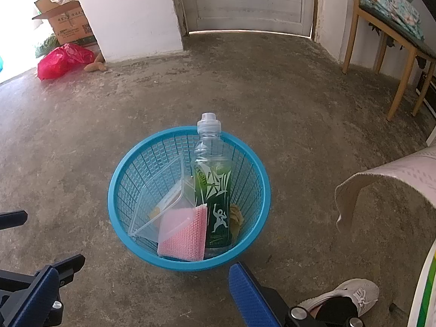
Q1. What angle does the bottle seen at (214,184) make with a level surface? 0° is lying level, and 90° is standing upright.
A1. 28 deg

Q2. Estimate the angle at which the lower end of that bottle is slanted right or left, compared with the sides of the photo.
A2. 5 deg right

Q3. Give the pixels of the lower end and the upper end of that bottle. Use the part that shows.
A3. (219,256) and (205,112)

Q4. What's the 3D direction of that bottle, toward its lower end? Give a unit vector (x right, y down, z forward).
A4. (0.10, 0.98, -0.15)

